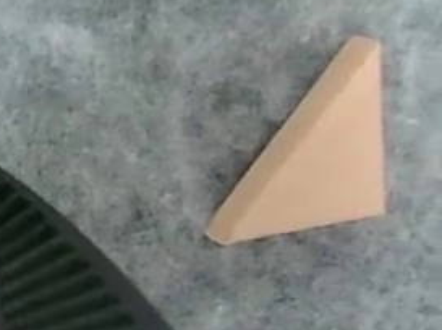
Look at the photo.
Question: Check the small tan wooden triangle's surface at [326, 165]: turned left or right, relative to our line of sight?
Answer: right

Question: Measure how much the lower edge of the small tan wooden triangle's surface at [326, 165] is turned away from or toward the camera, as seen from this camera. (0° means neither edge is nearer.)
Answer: away from the camera by 16 degrees

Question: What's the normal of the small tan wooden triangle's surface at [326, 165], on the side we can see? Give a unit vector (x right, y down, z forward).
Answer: [0.47, 0.23, -0.85]

